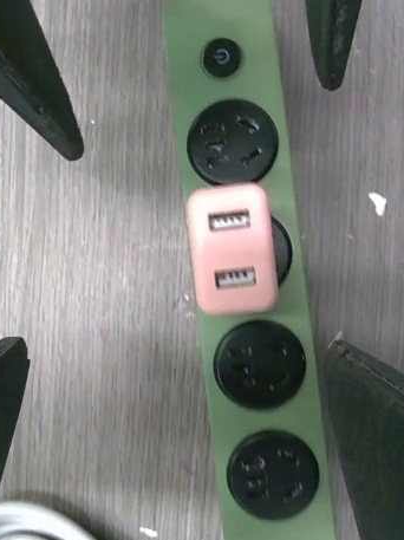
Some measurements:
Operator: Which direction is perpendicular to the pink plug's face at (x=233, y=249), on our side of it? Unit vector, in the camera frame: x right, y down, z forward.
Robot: x=-0.02, y=-0.03, z=-1.00
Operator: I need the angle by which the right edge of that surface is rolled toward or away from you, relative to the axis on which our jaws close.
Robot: Toward by 4°
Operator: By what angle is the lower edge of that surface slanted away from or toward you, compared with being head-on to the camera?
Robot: Toward by 4°
